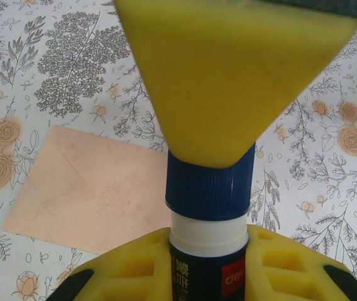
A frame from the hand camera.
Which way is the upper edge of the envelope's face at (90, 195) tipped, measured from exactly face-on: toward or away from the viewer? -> Away.
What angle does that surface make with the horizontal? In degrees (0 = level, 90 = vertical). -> 1°.
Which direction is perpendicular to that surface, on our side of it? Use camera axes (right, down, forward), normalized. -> (0.00, -0.34, -0.94)
